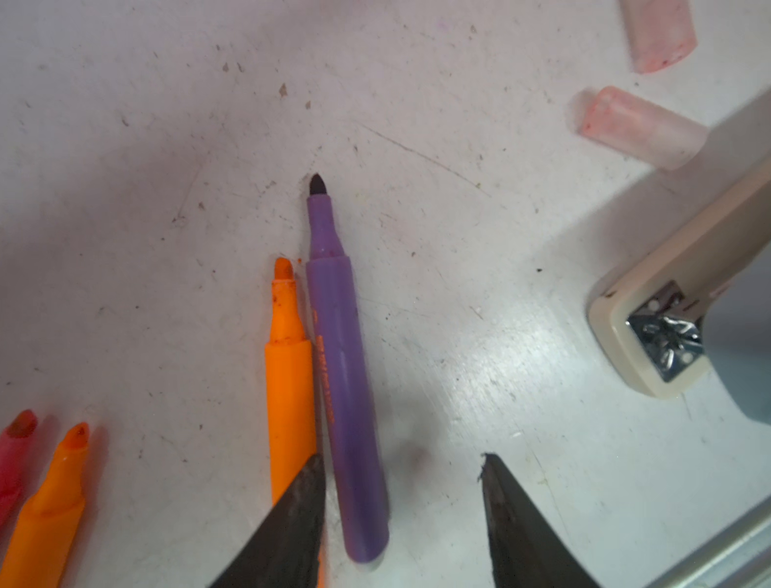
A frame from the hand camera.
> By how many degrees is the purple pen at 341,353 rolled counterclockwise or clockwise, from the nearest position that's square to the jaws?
Counterclockwise by 9°
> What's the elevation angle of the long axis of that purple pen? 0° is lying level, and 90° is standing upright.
1°
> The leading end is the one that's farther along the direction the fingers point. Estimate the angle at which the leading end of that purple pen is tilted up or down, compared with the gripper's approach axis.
Up by 65°
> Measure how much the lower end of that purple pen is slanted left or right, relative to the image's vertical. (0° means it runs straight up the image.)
Right by 8°
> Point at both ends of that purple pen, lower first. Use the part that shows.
372,562 and 314,175
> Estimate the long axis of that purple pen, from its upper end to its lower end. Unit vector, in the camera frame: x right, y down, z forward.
x=0.15, y=0.99, z=0.04
